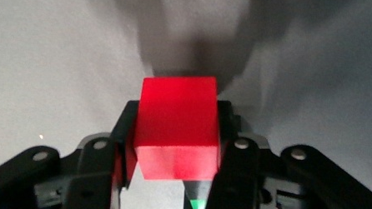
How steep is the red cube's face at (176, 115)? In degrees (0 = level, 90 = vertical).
86 degrees.
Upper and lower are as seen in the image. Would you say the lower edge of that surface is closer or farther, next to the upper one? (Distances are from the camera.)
Closer.
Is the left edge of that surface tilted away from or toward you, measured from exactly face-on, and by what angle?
4 degrees away from me.
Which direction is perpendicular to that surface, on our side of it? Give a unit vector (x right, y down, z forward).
[-0.04, -0.51, -0.86]
